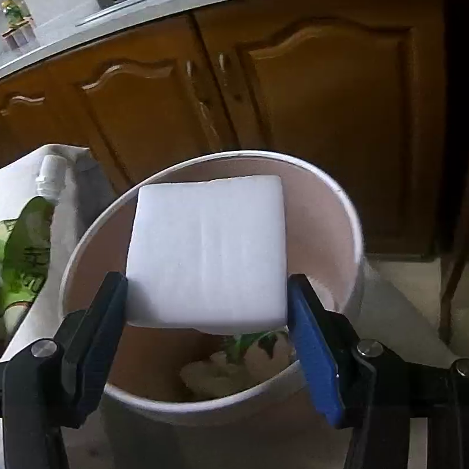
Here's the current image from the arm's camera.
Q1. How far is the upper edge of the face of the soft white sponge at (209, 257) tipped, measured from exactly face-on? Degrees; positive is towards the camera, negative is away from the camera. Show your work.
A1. Normal (right, down, forward): (-0.11, -0.47, -0.88)
Result: -25

